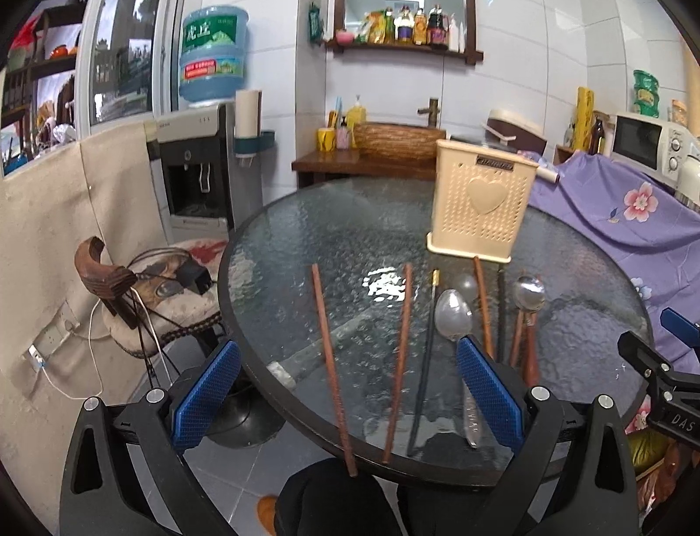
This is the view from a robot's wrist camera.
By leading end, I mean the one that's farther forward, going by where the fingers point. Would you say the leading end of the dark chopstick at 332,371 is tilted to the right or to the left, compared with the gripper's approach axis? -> Left
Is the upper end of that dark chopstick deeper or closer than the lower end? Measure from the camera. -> Deeper
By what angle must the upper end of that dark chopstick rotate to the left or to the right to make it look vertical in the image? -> Turn it right by 10°
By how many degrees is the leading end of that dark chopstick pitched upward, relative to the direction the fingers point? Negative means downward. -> 17
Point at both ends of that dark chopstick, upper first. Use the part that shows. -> 314,263 and 353,477
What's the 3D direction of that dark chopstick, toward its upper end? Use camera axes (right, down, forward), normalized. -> x=-0.19, y=-0.55, z=0.81
